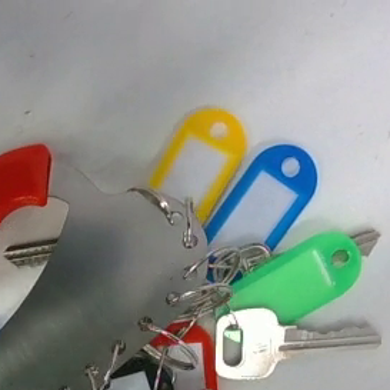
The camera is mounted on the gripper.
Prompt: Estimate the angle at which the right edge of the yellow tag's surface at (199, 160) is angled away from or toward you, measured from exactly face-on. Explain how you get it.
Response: Normal (right, down, forward): (0.14, -0.11, -0.98)
Result: 8° away

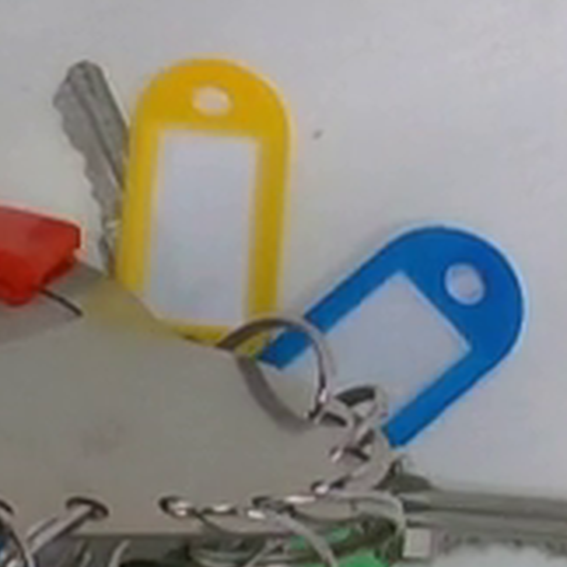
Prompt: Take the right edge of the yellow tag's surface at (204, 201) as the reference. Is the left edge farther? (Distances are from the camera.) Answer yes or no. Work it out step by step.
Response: Normal (right, down, forward): (0.26, -0.40, -0.88)
Result: no

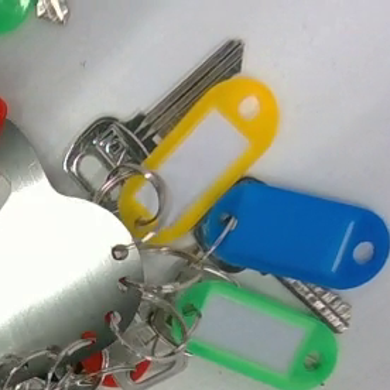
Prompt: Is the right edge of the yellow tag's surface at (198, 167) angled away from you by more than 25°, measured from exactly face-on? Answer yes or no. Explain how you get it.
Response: Normal (right, down, forward): (0.23, 0.04, -0.97)
Result: no

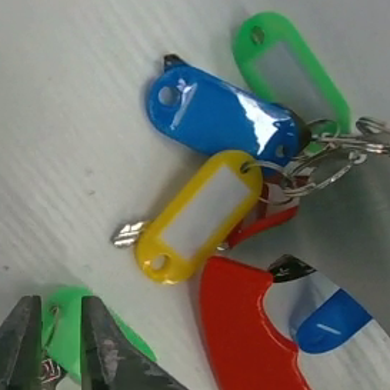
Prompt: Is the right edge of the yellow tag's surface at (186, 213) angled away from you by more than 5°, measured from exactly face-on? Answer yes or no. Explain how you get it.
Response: Normal (right, down, forward): (0.35, 0.15, -0.93)
Result: yes

